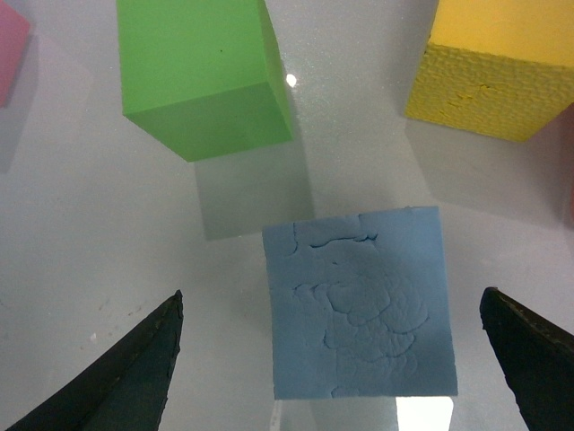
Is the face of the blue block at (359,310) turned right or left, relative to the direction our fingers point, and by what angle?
left by 12 degrees
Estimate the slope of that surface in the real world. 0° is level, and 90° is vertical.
1 degree
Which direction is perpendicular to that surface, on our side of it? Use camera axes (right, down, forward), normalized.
[-0.16, -0.16, -0.98]
